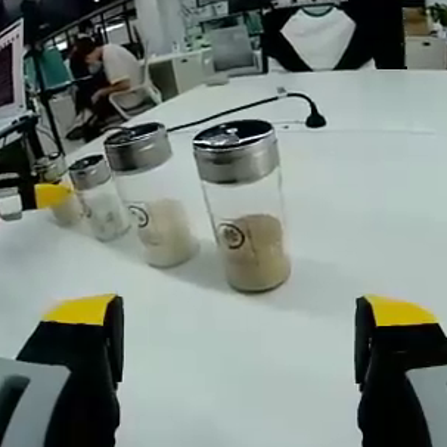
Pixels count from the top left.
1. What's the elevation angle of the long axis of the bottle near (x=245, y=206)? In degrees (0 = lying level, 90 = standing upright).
89°
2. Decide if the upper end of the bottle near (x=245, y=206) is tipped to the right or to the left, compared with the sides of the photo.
left
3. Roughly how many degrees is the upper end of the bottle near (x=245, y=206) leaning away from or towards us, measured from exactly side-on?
towards by 34°
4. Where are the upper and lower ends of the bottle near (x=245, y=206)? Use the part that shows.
(x=231, y=121) and (x=259, y=291)
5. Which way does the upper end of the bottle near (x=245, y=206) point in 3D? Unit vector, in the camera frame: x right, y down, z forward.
[-0.17, -0.81, -0.56]
